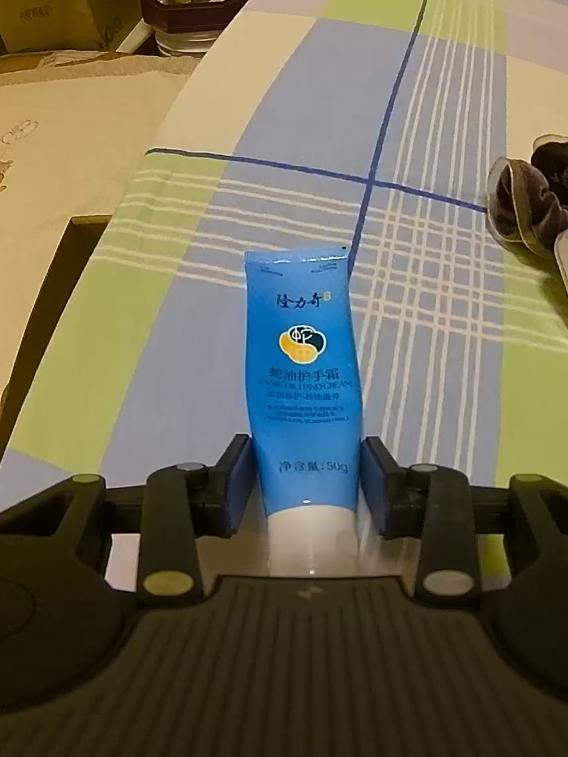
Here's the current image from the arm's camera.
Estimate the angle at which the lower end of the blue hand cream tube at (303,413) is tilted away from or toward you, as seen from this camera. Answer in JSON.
{"direction": "toward", "degrees": 14}
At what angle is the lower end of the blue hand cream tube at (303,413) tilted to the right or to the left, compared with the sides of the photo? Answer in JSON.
{"direction": "right", "degrees": 3}
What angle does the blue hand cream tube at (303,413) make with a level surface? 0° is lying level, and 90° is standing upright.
4°
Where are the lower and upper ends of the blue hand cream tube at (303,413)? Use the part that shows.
(312,577) and (296,248)
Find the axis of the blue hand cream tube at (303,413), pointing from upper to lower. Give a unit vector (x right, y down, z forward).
x=0.03, y=0.96, z=-0.29
